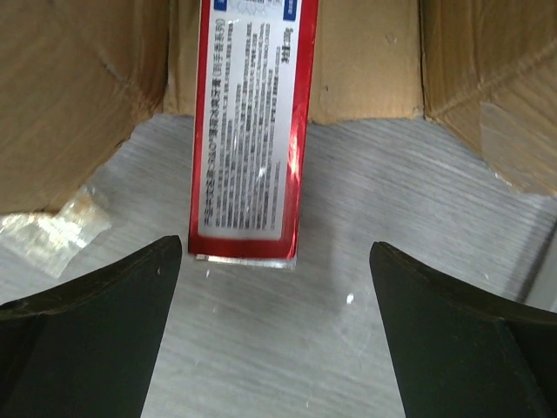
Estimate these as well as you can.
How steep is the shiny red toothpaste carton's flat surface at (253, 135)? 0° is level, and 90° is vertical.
6°.
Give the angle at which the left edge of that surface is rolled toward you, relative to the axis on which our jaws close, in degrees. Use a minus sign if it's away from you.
4
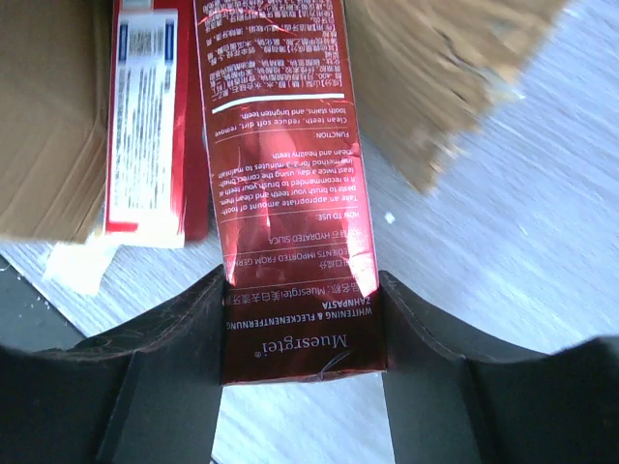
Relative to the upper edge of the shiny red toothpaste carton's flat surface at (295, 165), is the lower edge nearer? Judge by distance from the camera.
Yes.
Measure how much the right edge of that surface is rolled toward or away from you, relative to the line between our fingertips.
7° away.
